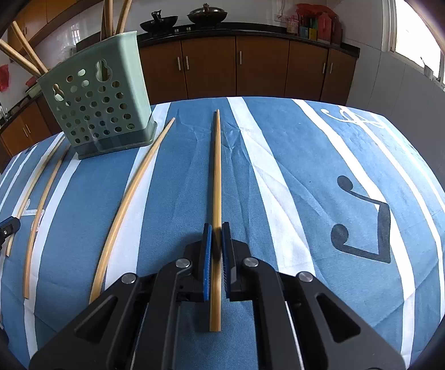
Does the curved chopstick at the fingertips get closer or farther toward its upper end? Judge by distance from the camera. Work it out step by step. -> Ends: upper column 218, row 109; lower column 215, row 331
Axis, lower to upper (right, down, forward): x=-0.01, y=-0.75, z=0.66
Result: Farther.
